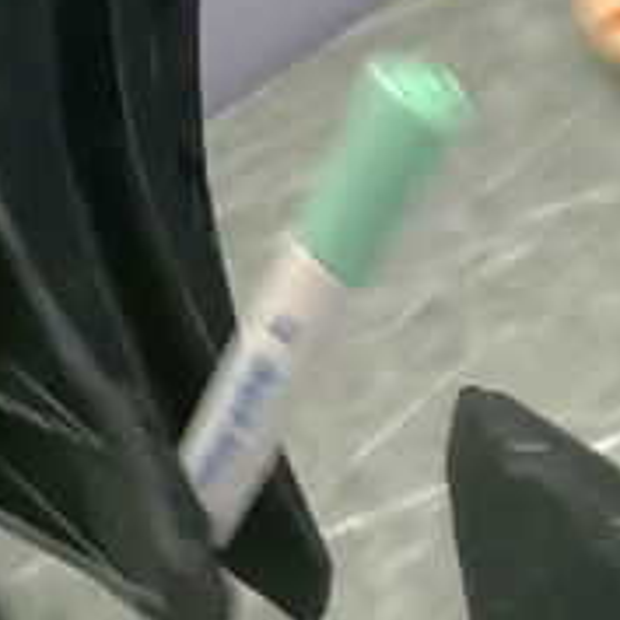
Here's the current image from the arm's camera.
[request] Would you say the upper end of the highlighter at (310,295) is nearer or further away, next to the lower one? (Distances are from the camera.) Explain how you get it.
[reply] Ends: upper (443,68); lower (178,521)
Axis, lower to upper (right, down, forward): (0.38, -0.65, -0.65)
Result: Nearer.
